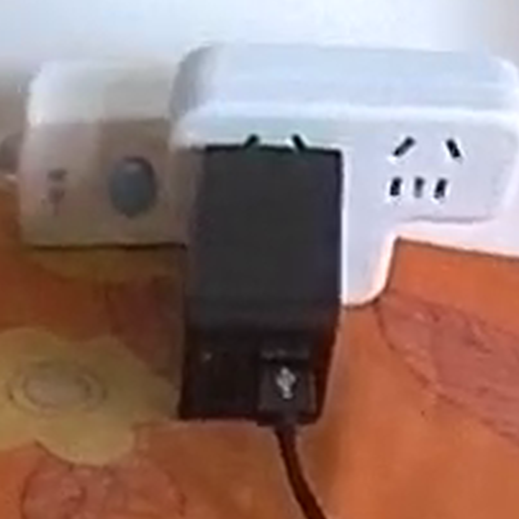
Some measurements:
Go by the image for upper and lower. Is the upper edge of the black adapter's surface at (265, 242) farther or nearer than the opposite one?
farther
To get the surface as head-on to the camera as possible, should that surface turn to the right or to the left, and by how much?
turn it to the left by 7°
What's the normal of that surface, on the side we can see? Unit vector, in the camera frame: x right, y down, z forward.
[0.08, -0.72, -0.68]
